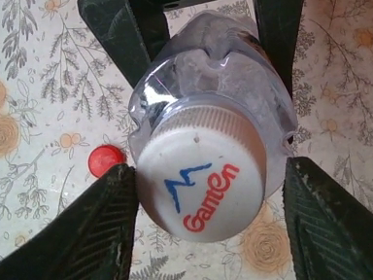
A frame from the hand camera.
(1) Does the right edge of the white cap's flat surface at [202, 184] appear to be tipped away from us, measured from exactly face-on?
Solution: no
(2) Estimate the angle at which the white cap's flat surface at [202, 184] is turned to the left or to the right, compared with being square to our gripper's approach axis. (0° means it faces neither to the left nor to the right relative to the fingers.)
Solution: to the left by 6 degrees
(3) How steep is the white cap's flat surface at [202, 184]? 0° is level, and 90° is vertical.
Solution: 32 degrees
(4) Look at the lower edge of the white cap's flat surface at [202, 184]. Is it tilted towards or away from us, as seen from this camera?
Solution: away from us
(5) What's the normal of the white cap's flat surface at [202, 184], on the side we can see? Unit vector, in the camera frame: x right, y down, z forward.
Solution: [-0.15, 0.50, -0.85]
